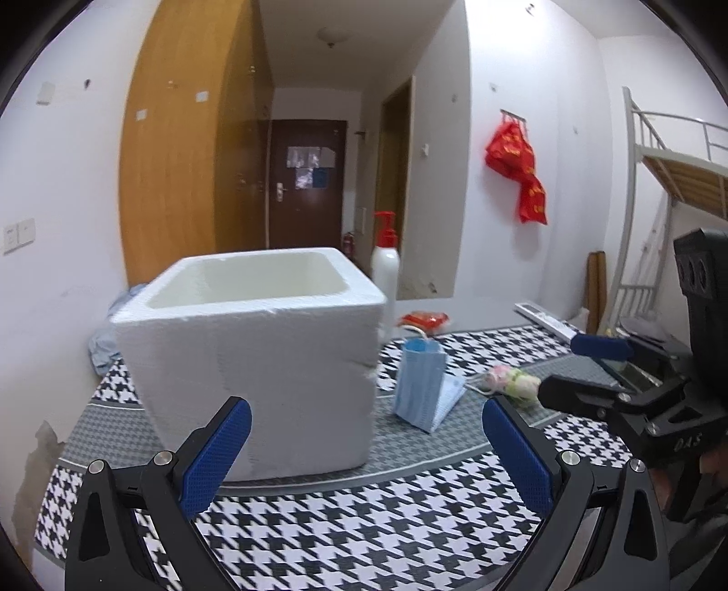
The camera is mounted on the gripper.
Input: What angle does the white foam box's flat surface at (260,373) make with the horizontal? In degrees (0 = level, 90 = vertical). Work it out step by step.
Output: Normal (right, down, forward): (0.29, 0.34, -0.89)
Up: (0.04, -0.93, -0.35)
Result: 90 deg.
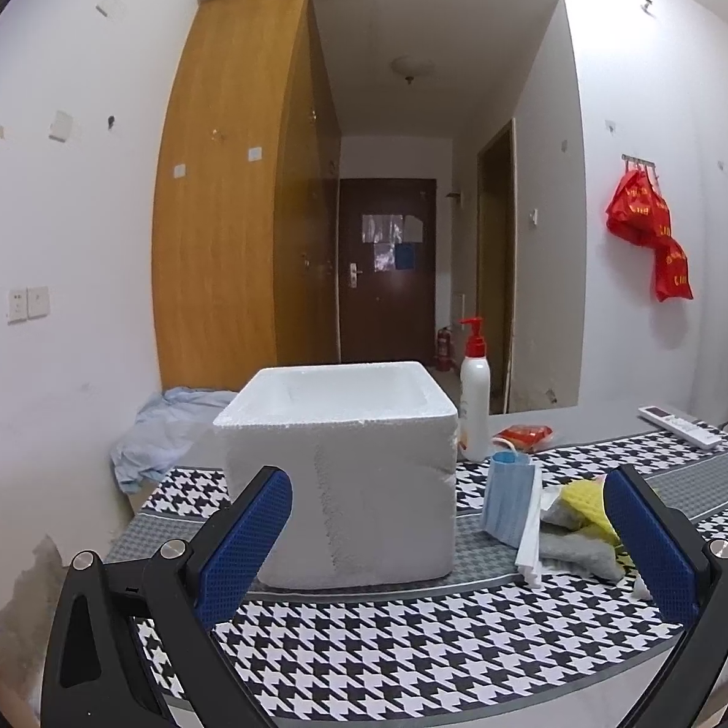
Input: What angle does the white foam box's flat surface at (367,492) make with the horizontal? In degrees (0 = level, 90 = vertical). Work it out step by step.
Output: Normal (right, down, forward): (0.04, 0.22, -0.97)
Up: (-0.04, -0.97, -0.24)
Result: 89 deg.
